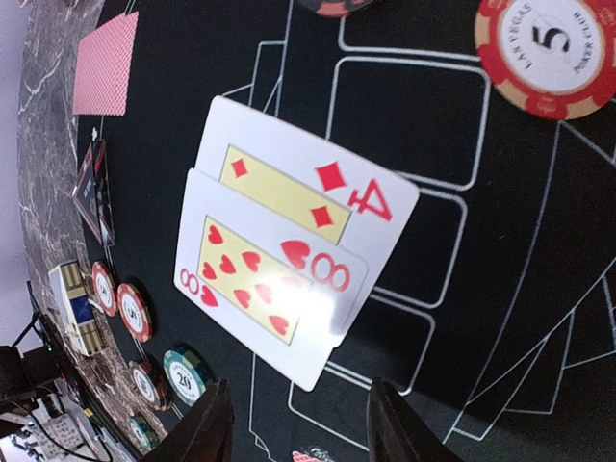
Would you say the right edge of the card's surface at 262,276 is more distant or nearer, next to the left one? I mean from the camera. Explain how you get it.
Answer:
Normal (right, down, forward): (-0.53, 0.19, -0.83)
Result: Nearer
